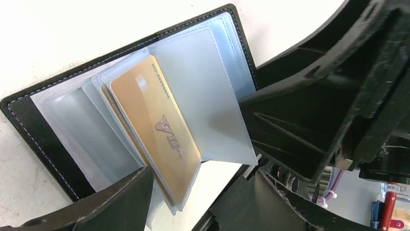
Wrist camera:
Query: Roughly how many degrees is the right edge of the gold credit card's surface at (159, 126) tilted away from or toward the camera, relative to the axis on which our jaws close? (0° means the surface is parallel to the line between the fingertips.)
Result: away from the camera by 59°
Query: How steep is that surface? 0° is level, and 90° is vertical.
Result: 19°
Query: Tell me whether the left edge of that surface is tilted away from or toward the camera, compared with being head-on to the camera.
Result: toward the camera
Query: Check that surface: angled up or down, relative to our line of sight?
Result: up
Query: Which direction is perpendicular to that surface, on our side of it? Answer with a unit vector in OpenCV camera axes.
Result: x=0.84, y=-0.17, z=-0.51
